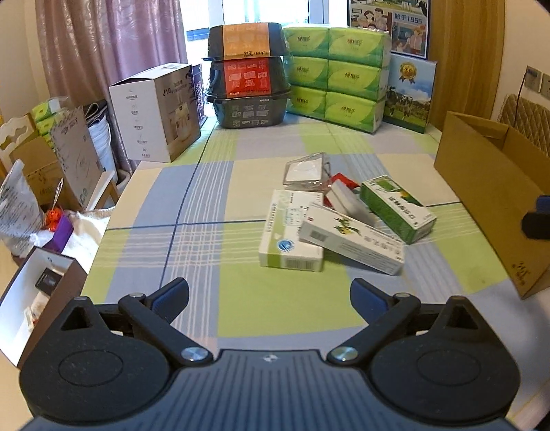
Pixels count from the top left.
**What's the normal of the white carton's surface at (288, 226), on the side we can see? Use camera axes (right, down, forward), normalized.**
x=-0.03, y=-0.74, z=-0.67

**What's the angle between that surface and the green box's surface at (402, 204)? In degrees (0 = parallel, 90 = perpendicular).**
1 deg

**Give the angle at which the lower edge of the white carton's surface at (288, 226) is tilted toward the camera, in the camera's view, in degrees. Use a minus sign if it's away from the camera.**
45

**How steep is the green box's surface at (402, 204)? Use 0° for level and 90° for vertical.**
1 deg

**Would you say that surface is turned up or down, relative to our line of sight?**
Up

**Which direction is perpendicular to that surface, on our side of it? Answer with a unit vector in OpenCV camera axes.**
x=-0.03, y=-0.73, z=-0.68

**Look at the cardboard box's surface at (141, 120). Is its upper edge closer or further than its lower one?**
Closer

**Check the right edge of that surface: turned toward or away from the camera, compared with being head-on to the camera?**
Toward

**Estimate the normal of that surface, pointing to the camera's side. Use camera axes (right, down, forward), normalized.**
x=-0.24, y=0.65, z=-0.73

